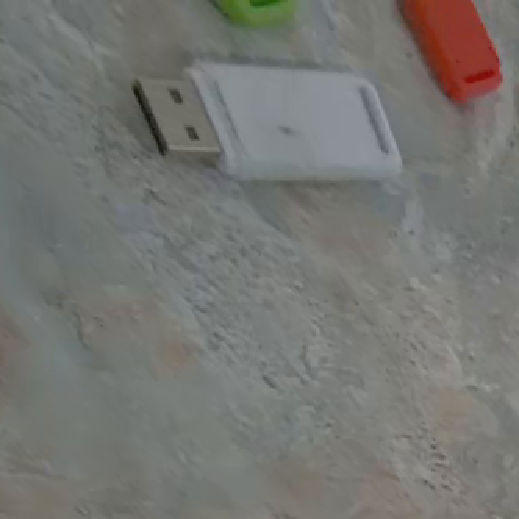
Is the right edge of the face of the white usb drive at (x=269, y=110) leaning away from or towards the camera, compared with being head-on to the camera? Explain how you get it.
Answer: Normal (right, down, forward): (0.40, -0.40, -0.83)
Result: away
